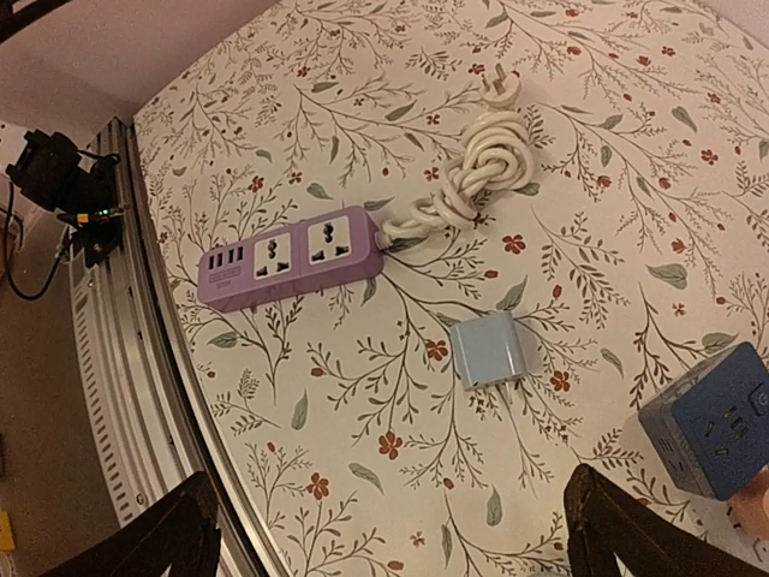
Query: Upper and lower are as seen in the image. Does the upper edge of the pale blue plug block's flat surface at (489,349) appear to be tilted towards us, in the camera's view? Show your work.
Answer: Normal (right, down, forward): (-0.28, -0.34, -0.90)
Result: No
